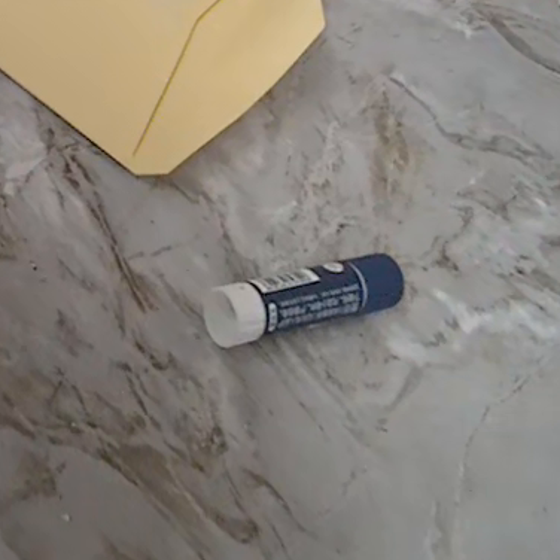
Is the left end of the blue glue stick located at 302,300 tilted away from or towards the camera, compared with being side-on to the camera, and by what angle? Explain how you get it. Ends: left 206,321; right 404,277
Axis, right to left (right, down, forward): [-0.76, 0.16, -0.63]
Result: towards the camera by 40 degrees
